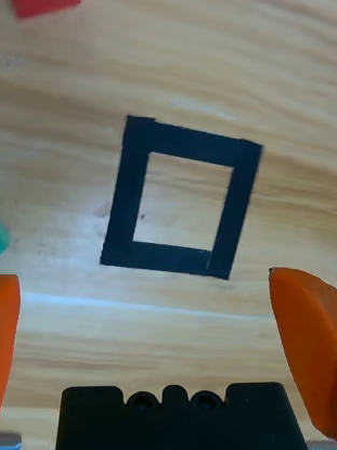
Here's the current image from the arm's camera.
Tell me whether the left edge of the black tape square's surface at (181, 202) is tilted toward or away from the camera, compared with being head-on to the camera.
Toward
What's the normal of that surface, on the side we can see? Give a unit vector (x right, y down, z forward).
[0.31, 0.18, -0.93]
